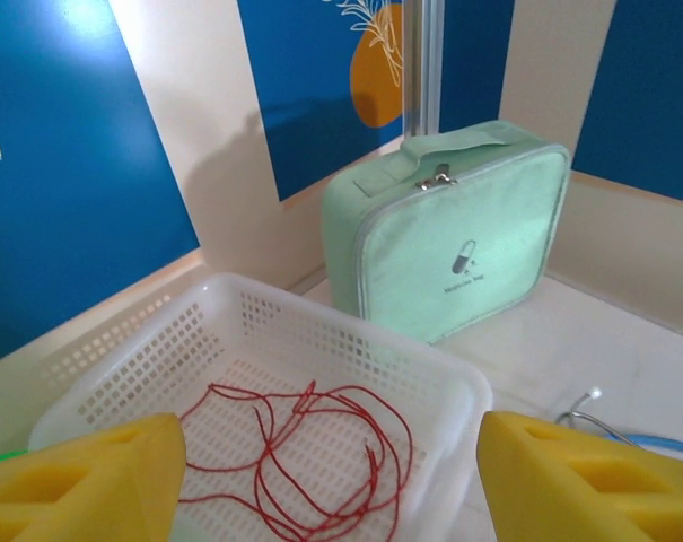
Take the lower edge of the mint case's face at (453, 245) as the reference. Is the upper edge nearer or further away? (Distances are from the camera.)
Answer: Nearer.
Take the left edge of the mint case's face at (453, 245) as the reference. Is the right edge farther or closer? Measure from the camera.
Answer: Farther.
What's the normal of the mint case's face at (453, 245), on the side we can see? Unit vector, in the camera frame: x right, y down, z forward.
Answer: [0.46, 0.56, -0.69]
